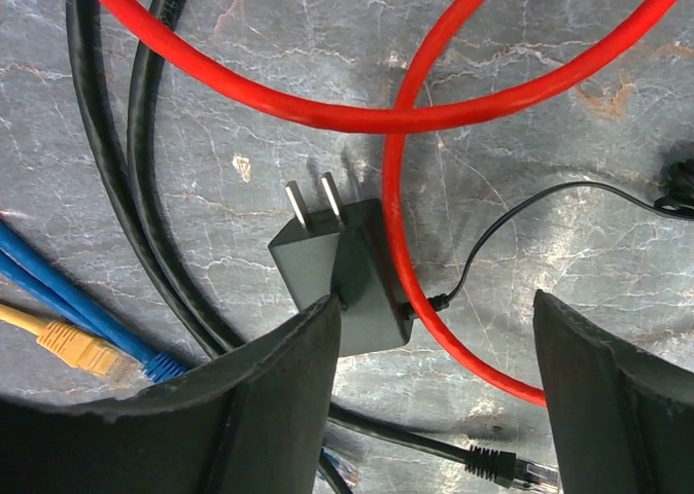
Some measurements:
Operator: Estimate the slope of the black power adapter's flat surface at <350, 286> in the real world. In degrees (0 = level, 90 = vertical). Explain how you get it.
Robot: Normal (right, down, forward): (-0.23, 0.42, -0.88)
Up: (-0.24, 0.45, -0.86)
Result: 2°
